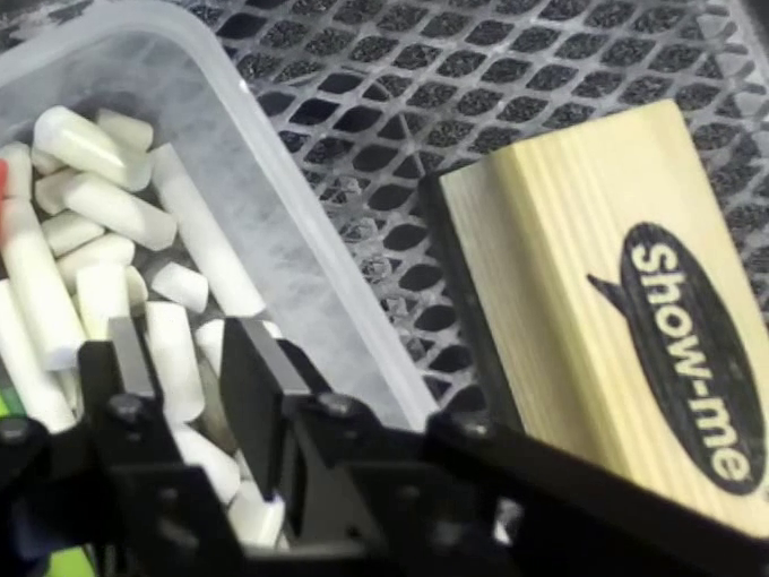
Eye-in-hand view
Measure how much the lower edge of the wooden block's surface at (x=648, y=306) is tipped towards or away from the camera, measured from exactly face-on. 5 deg towards the camera
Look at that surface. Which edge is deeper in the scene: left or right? The right edge
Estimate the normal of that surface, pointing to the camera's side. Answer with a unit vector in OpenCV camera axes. [0.36, -0.09, -0.93]
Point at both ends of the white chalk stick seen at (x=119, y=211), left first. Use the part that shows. (x=66, y=183) and (x=173, y=240)
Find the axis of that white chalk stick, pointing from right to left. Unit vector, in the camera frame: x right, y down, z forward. [-0.75, -0.45, -0.48]
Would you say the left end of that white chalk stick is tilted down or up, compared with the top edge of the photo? Up
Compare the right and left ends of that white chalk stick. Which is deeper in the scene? The right end
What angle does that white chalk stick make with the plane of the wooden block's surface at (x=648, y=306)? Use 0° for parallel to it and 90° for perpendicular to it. 13 deg
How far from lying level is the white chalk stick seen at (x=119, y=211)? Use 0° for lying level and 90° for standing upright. 10 deg
